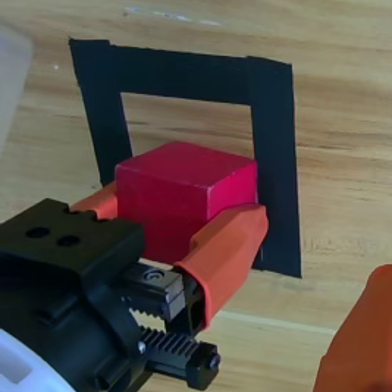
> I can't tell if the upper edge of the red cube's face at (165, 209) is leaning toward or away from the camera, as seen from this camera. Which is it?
Toward.
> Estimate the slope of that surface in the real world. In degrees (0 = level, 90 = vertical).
1°.
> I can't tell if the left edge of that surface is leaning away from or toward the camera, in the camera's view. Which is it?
Away.
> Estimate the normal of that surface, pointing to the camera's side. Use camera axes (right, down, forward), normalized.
x=-0.52, y=0.36, z=-0.78
